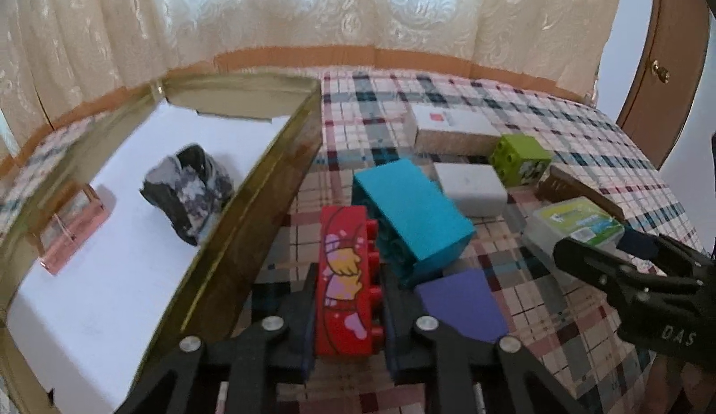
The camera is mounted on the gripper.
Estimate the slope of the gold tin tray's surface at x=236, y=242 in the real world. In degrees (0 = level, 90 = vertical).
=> 87 degrees
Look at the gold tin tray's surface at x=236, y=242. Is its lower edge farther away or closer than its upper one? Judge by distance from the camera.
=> farther away
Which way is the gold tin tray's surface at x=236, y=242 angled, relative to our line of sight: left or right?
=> right
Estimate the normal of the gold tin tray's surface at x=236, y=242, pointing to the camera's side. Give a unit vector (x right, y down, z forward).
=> [0.98, 0.19, -0.11]
